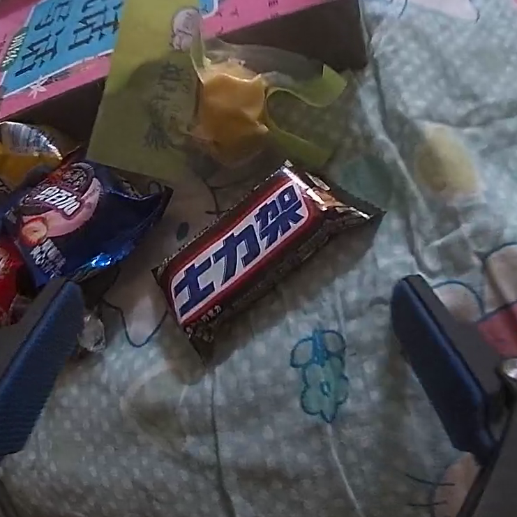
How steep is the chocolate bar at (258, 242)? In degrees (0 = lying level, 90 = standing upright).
0 deg

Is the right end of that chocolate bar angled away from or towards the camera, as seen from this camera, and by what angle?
away by 1 deg

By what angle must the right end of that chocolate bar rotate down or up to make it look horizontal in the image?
turn it down by 38 deg

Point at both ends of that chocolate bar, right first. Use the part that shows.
(347, 170) and (167, 312)

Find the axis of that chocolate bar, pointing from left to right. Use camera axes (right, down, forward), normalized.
(0.78, -0.62, -0.01)

